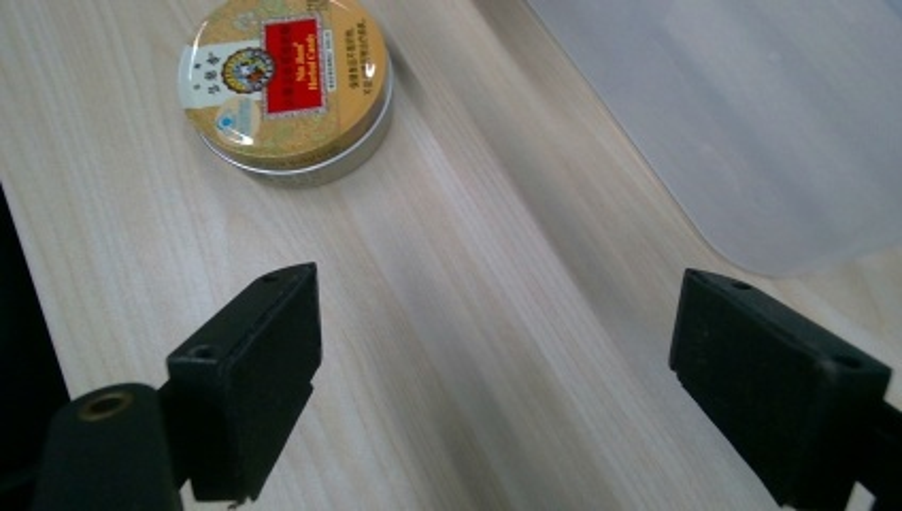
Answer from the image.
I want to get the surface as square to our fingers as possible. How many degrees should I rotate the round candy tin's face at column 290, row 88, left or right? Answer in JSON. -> {"turn": "none", "degrees": 0}
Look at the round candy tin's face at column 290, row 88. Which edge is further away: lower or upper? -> The upper edge
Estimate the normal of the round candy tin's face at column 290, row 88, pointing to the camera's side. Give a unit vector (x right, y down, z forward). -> [0.00, -0.30, -0.95]
